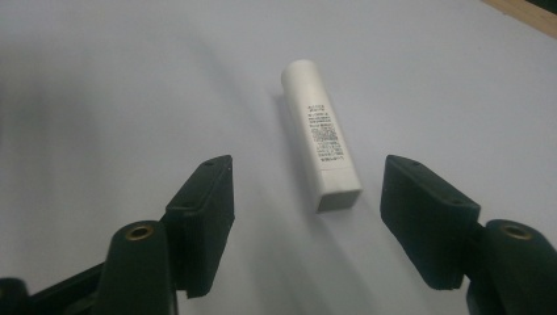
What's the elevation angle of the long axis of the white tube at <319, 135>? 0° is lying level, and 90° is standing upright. 1°.
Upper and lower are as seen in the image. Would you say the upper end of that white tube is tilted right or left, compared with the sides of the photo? Left.
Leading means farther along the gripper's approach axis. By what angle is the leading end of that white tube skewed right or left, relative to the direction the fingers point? 14° left.
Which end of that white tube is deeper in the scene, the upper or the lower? The upper end.
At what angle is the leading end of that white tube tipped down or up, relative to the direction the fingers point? 37° up.
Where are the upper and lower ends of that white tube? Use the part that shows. <292, 62> and <346, 208>
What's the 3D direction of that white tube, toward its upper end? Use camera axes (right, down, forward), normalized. [-0.19, -0.80, 0.57]
